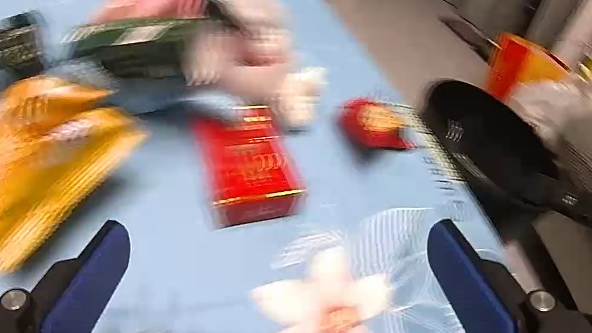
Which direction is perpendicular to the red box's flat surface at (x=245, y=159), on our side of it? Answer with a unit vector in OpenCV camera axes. x=0.28, y=-0.61, z=-0.75
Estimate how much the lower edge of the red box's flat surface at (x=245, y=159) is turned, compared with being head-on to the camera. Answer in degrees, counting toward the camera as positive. 39
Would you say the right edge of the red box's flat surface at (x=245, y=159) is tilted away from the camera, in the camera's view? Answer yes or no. yes
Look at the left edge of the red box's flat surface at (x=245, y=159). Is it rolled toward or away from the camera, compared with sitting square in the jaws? toward the camera
